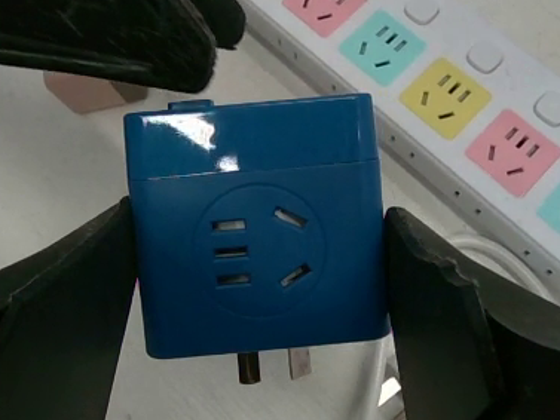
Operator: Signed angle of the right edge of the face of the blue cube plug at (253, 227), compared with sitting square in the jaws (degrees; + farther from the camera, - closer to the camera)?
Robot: 1
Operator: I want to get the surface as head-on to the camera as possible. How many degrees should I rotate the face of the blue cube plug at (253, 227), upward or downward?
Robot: turn it 10 degrees up
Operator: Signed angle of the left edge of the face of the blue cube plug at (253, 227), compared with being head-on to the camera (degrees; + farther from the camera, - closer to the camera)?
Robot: 2
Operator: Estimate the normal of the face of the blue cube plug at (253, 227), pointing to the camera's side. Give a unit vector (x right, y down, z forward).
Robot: (0.00, 0.14, -0.99)
